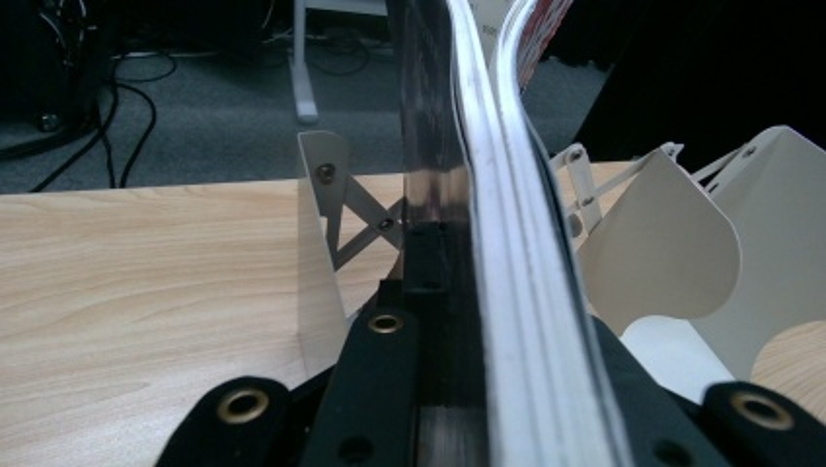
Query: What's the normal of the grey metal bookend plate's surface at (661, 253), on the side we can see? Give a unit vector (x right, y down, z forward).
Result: [-0.94, 0.13, -0.32]
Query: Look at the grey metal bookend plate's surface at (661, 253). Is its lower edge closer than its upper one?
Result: Nope
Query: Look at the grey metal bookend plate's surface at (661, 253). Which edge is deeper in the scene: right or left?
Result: The left edge
